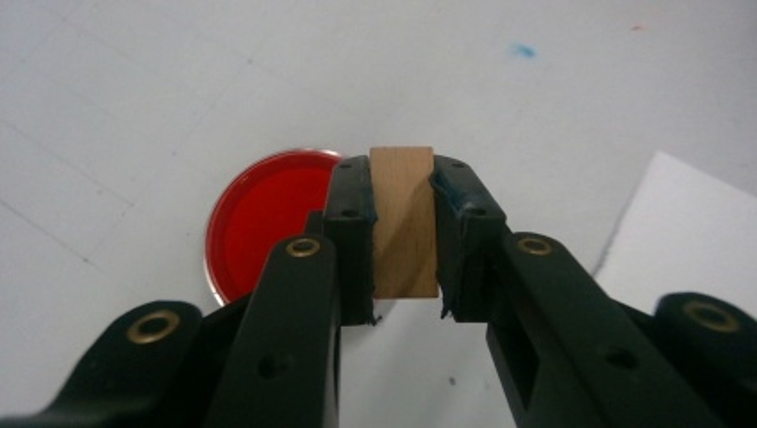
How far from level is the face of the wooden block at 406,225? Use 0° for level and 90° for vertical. 15 degrees
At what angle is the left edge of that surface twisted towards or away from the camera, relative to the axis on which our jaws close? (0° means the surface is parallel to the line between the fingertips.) 2 degrees towards the camera
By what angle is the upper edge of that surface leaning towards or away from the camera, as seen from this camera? 0 degrees
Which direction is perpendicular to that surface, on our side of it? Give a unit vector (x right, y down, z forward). (0.03, -0.04, -1.00)
